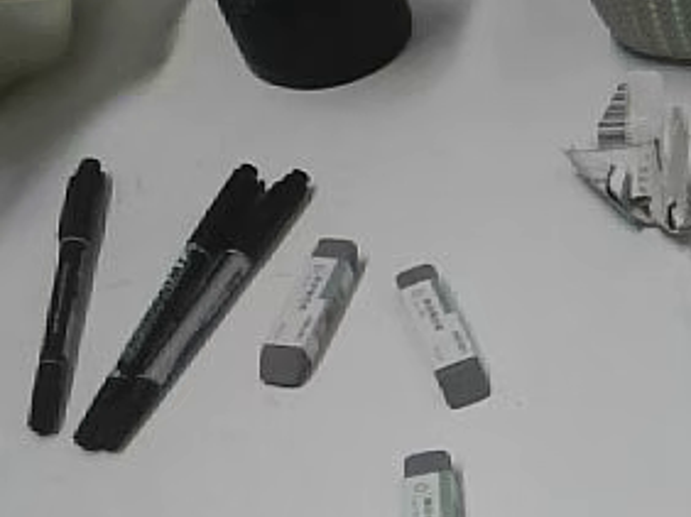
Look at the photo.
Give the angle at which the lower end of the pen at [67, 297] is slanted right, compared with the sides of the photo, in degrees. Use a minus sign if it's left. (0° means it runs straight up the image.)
-10
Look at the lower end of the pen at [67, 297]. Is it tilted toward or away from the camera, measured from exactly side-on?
Toward the camera
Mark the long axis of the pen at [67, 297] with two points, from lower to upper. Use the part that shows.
[42, 435] and [92, 159]
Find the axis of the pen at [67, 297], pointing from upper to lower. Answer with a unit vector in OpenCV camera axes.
(-0.02, 0.73, -0.69)
